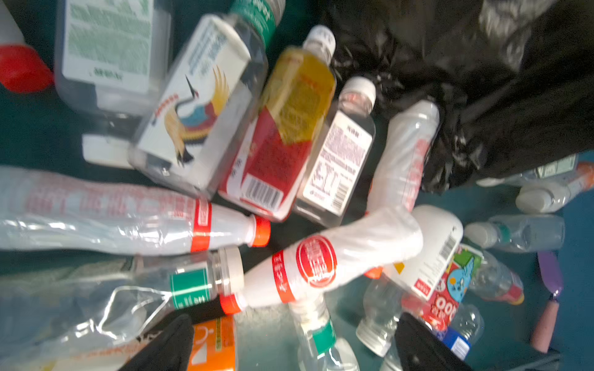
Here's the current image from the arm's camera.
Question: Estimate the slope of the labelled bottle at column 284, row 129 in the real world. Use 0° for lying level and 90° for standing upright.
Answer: 2 deg

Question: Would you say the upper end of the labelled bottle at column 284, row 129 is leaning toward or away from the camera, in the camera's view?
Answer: Away from the camera

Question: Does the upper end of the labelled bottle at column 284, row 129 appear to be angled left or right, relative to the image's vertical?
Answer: Right

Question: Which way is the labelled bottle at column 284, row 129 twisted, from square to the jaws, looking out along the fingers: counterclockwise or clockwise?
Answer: Clockwise

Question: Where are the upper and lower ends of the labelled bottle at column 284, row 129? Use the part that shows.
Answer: column 322, row 25 and column 254, row 213

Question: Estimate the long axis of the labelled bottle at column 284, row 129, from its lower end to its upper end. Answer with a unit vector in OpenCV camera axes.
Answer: (0.34, -0.92, 0.19)

